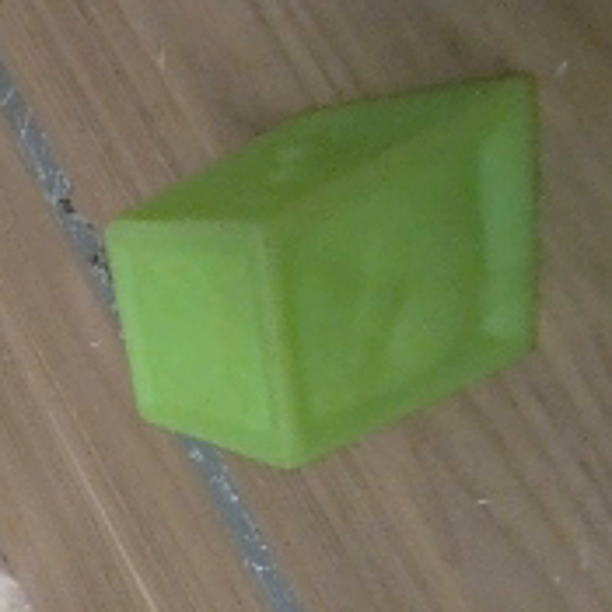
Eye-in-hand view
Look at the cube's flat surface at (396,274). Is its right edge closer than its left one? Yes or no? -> no
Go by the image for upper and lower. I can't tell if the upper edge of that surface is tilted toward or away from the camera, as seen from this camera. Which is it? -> toward
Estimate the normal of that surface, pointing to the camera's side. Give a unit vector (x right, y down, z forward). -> x=0.67, y=0.11, z=-0.73
